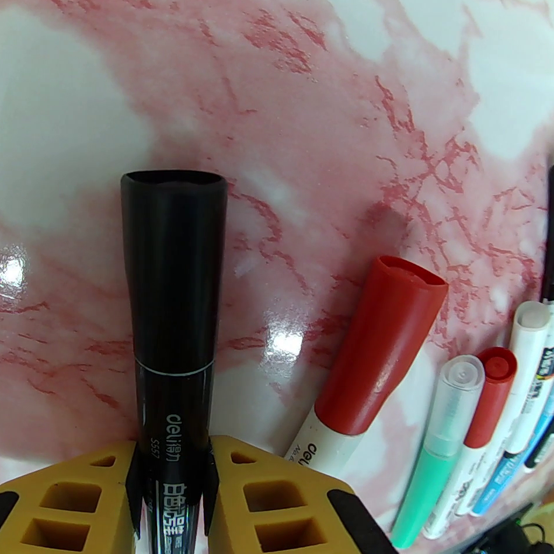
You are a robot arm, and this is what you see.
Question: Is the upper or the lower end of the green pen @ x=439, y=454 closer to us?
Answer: The upper end

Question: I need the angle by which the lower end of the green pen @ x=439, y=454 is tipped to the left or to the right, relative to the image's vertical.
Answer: 20 degrees to the left

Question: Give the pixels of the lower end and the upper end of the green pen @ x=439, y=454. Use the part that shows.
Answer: x=396, y=547 and x=468, y=354

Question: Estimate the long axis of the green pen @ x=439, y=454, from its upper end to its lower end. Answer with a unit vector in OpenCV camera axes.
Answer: (0.14, 0.88, 0.44)

